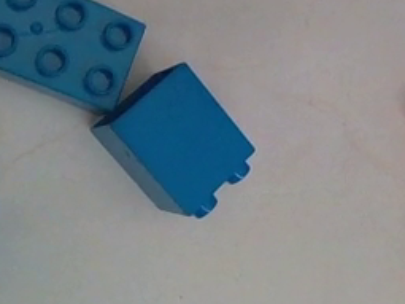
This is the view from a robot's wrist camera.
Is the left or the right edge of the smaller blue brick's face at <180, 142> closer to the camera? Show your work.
Normal (right, down, forward): x=0.35, y=0.01, z=-0.94
Result: Left

